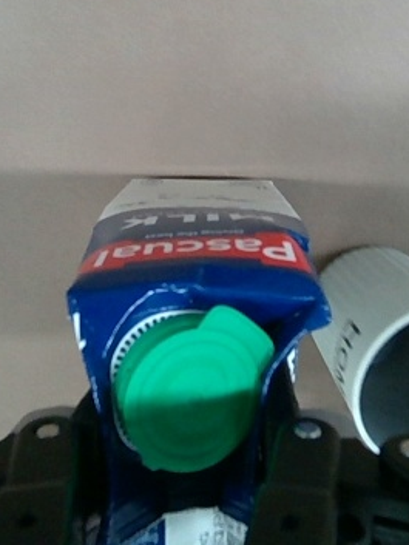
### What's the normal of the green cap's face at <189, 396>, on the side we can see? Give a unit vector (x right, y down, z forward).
[0.07, 0.22, -0.97]

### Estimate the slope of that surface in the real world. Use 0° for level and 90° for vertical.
6 degrees.

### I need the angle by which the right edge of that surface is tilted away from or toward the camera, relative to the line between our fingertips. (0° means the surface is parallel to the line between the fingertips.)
7 degrees away.

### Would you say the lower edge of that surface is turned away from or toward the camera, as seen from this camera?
Away.

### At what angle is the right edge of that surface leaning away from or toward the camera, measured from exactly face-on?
3 degrees away.

